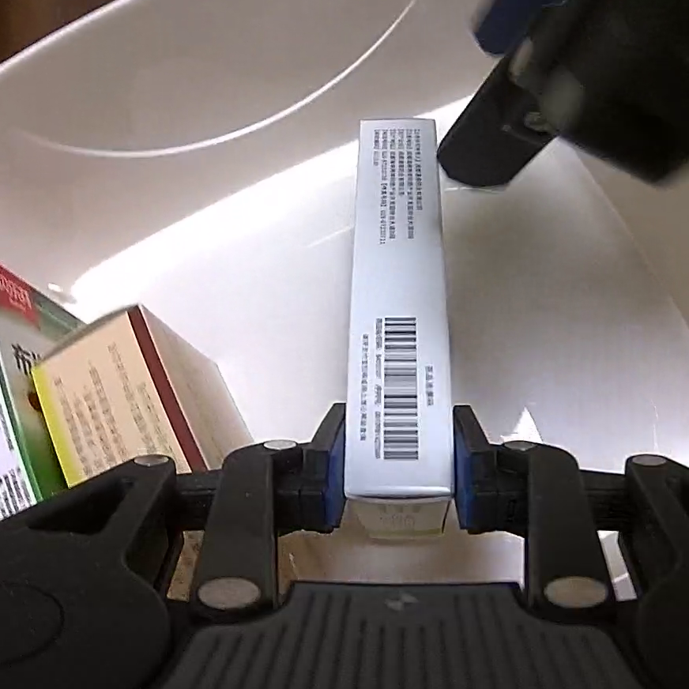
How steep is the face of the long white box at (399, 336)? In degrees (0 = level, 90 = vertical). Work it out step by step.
Normal (right, down, forward): x=-0.13, y=-0.41, z=-0.90
Up: x=-0.11, y=-0.26, z=-0.96
Result: 9 deg
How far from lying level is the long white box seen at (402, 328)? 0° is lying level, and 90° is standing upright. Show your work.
Ends: upper (403, 118); lower (402, 537)
Axis, lower to upper (right, down, forward): x=0.05, y=-0.91, z=0.41
Up: x=-0.11, y=-0.26, z=-0.96
Result: 9 deg
